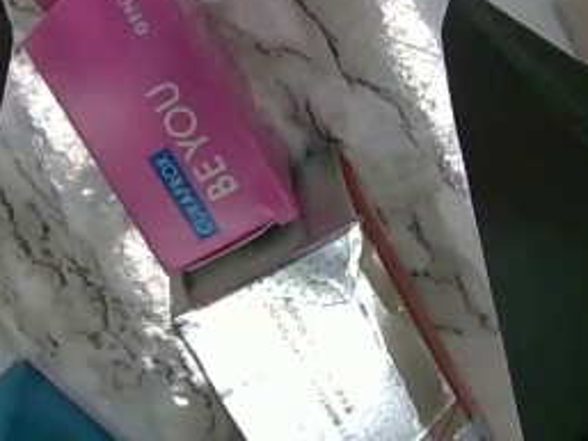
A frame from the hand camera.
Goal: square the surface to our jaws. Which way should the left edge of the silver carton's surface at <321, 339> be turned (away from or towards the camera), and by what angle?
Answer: Turn it 3° away from the camera.
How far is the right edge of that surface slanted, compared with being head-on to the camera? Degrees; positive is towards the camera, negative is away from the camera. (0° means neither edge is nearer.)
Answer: -8
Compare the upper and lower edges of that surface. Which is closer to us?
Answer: The upper edge.
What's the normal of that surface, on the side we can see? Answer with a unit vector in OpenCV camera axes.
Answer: (0.09, 0.42, -0.90)
